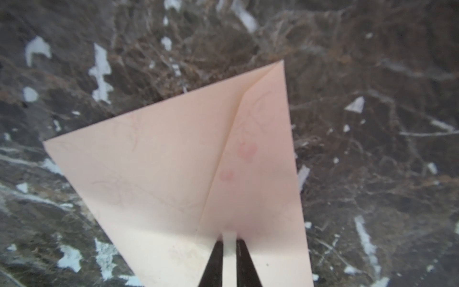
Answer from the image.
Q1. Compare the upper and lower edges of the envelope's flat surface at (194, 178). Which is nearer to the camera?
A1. Upper.

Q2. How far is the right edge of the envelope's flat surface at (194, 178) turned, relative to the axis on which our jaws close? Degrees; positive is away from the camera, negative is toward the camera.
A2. -2

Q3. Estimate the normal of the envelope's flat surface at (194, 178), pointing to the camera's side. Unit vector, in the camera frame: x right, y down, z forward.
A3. [-0.02, 0.37, -0.93]

